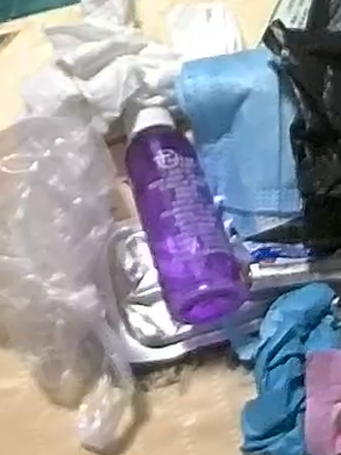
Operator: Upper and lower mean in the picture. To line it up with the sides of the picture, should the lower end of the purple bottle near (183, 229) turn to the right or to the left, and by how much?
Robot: Turn it to the left by 21°.
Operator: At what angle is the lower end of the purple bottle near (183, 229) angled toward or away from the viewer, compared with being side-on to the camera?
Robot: Toward the viewer by 20°.
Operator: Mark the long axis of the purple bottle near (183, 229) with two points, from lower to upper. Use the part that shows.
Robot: (221, 328) and (145, 129)
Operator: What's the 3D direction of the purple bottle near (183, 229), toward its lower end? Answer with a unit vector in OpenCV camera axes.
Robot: (0.32, 0.88, -0.34)
